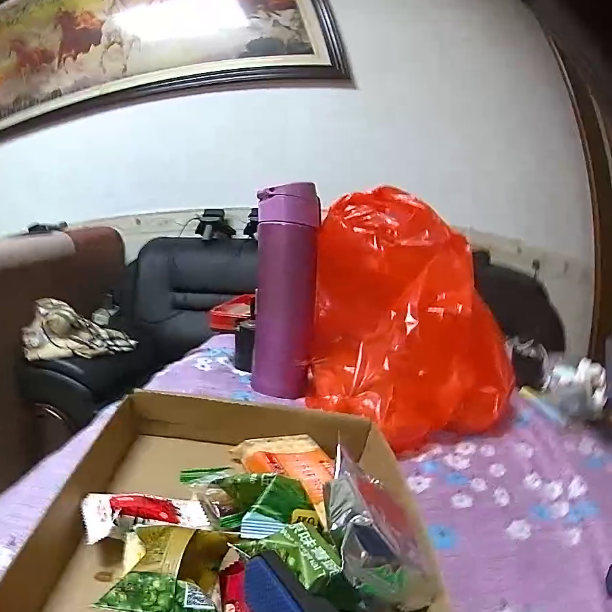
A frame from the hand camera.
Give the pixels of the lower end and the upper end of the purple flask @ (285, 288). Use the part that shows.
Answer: (276, 397) and (285, 180)
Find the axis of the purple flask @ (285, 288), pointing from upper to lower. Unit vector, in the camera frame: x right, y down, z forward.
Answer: (-0.10, 0.99, 0.03)
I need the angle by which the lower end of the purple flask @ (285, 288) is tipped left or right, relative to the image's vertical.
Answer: left by 2 degrees
